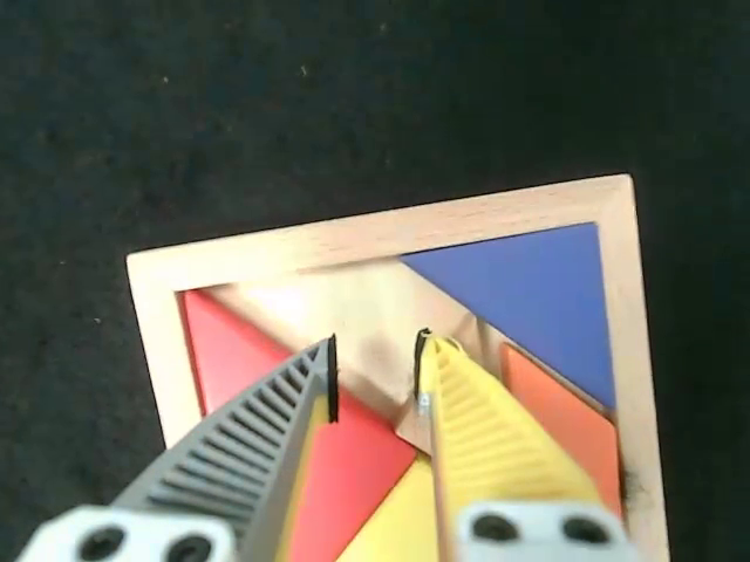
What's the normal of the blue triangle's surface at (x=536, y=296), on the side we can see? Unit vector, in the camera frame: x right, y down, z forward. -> [0.06, 0.15, -0.99]
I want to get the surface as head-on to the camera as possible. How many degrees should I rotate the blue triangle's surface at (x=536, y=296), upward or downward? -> turn it up by 11 degrees
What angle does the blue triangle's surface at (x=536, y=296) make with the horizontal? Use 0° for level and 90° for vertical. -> 1 degree
